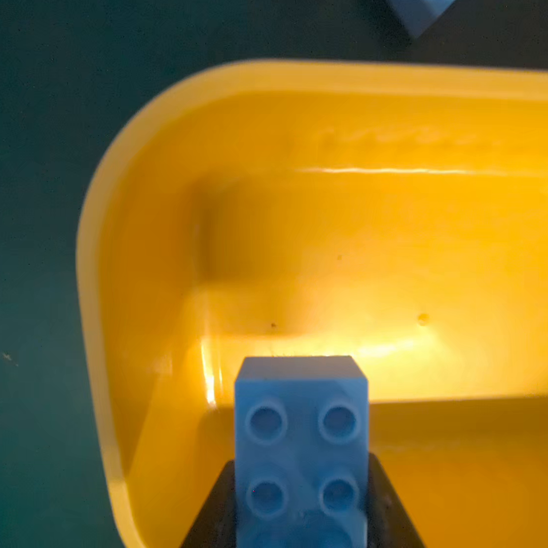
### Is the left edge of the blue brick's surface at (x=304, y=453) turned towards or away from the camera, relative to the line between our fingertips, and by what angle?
0°.

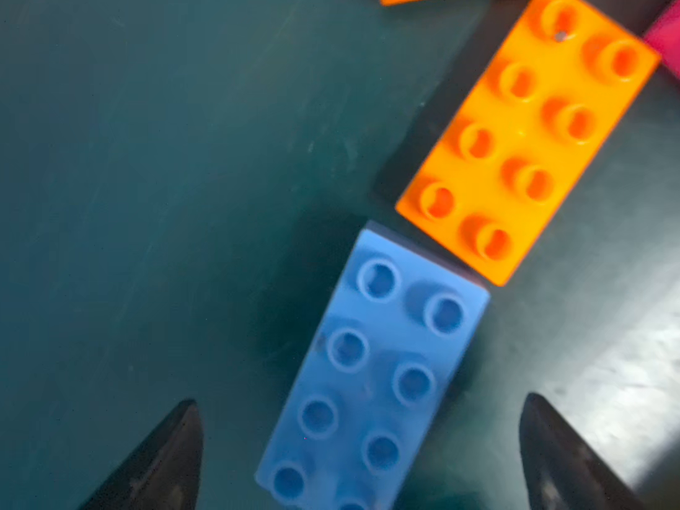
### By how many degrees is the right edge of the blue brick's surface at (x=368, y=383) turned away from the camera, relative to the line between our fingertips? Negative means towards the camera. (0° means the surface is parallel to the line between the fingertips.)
-7

